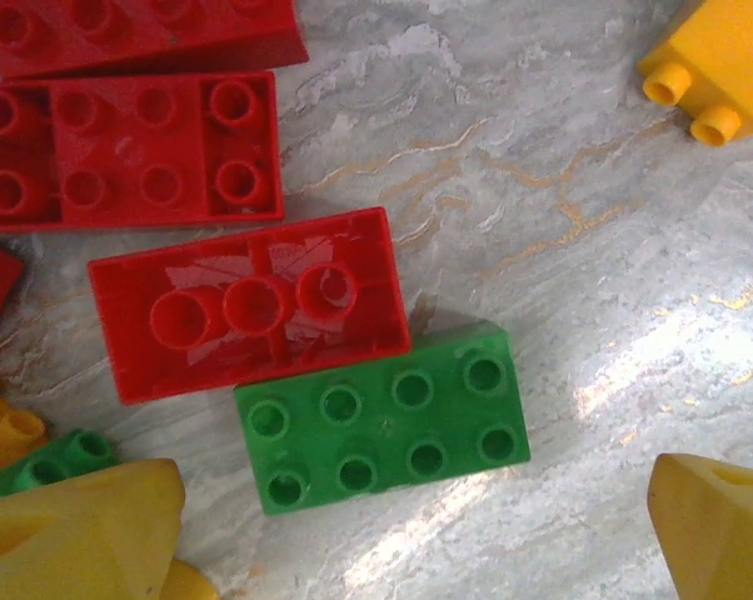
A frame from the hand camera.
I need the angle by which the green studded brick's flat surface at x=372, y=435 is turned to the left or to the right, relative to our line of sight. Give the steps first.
Normal (right, down, forward): [-0.05, 0.08, -1.00]
Result: 3 degrees left

